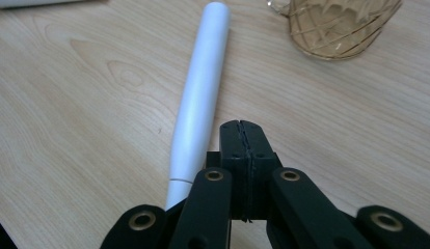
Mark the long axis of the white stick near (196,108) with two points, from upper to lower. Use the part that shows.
(219,2) and (174,210)
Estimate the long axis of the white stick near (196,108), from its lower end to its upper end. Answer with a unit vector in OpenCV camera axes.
x=0.17, y=-0.93, z=0.33
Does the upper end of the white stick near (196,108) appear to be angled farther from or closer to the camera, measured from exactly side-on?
Farther
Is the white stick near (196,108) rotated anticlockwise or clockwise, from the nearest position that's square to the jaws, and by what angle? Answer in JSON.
{"direction": "clockwise", "degrees": 11}
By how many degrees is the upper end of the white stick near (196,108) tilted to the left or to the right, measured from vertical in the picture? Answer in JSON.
{"direction": "right", "degrees": 12}
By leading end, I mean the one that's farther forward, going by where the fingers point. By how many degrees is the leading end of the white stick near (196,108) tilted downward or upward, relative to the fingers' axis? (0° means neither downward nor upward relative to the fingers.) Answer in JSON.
{"direction": "up", "degrees": 53}
